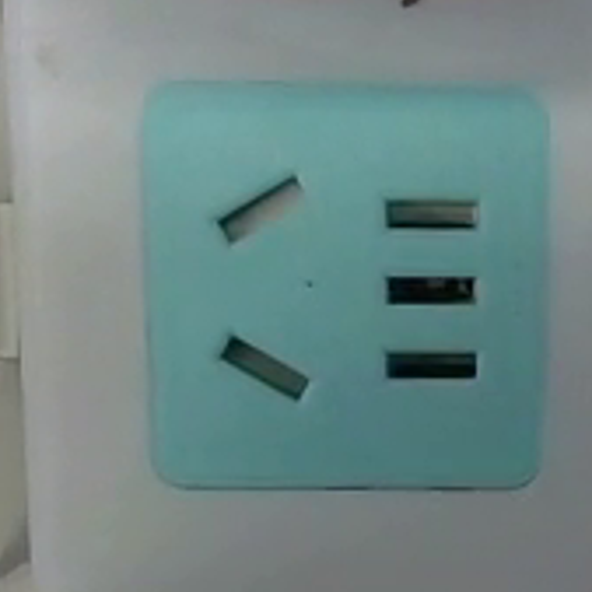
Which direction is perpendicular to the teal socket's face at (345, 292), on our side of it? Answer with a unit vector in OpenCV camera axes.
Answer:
[-0.12, 0.07, -0.99]
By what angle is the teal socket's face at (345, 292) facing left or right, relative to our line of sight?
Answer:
5 deg left.
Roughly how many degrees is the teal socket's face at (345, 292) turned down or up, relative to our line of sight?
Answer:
4 deg down.
